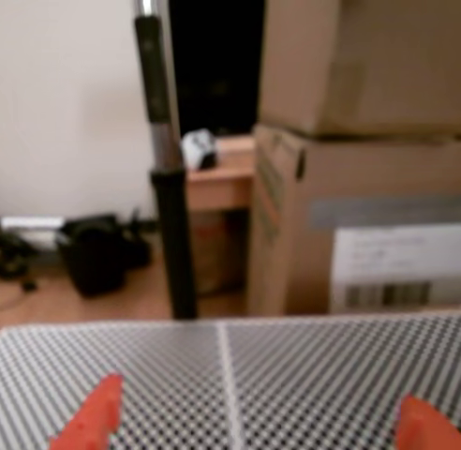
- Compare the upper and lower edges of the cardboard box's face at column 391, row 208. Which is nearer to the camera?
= The upper edge
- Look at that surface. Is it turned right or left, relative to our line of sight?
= Right
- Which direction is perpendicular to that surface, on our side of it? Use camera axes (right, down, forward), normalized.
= (0.11, 0.37, -0.92)
